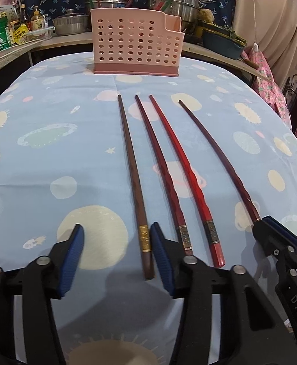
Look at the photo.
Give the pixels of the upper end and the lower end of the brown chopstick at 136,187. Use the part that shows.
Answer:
118,95 and 149,280
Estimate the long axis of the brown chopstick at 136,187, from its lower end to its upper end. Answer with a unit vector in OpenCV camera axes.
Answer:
x=-0.18, y=-0.82, z=0.54
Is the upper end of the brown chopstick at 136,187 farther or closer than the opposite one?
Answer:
farther
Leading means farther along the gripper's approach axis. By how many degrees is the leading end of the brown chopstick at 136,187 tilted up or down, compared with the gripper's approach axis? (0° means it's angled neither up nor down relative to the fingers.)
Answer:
40 deg up
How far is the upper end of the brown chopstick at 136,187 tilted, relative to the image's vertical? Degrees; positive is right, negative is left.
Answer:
-10
